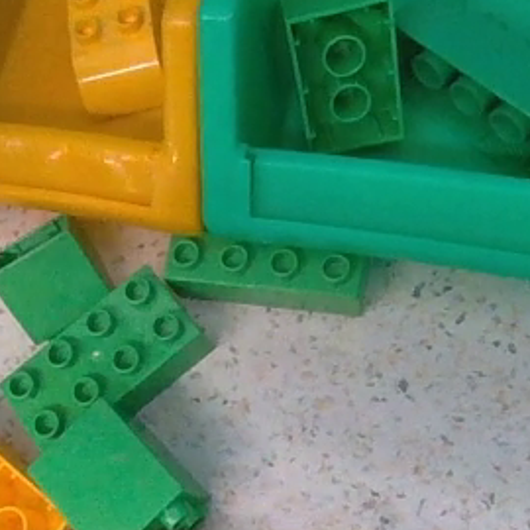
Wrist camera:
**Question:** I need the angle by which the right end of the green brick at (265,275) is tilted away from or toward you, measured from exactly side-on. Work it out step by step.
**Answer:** Ends: right (365,287); left (166,265)
Axis, left to right (right, down, forward): (0.97, 0.10, -0.23)
Result: toward by 13°

